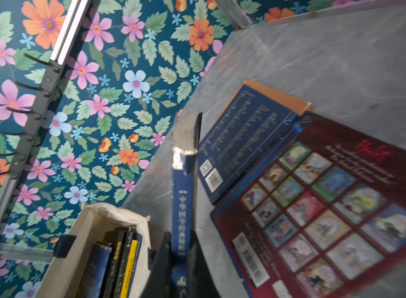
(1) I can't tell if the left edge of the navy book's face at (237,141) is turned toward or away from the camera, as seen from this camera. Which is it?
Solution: Away
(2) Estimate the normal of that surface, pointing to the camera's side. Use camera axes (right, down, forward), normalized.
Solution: x=-0.66, y=-0.38, z=-0.65
